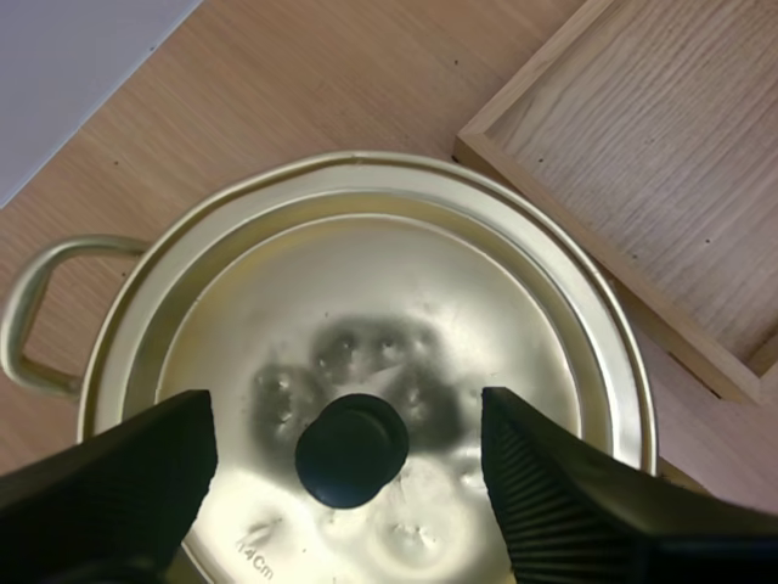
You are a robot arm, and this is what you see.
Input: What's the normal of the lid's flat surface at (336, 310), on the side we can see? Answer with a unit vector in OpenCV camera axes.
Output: x=-0.06, y=-0.10, z=-0.99
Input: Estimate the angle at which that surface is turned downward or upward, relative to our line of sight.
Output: Up by 4 deg.
